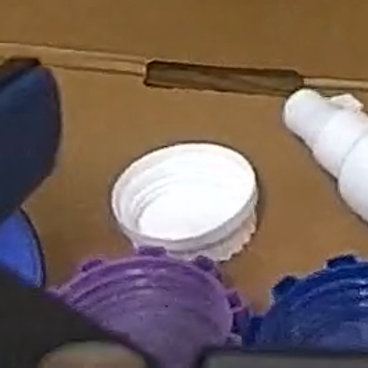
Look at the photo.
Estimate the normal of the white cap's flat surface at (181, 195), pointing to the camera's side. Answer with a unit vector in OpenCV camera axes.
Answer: x=-0.17, y=-0.74, z=-0.65
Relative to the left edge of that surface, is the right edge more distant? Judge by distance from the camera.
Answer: no
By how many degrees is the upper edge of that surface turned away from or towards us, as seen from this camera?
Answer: away from us by 48 degrees
